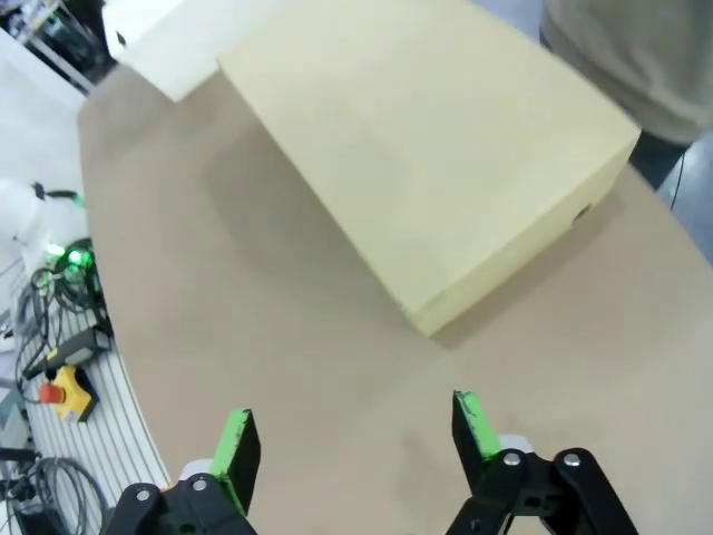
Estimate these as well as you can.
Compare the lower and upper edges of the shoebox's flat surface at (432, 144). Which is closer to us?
The lower edge

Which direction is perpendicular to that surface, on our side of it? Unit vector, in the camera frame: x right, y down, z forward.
[-0.28, -0.28, -0.92]

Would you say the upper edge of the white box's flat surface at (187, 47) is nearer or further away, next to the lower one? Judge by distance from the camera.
Nearer

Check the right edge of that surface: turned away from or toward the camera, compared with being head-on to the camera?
Away from the camera

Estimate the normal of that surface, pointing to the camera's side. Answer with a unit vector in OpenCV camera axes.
[0.54, 0.78, -0.31]

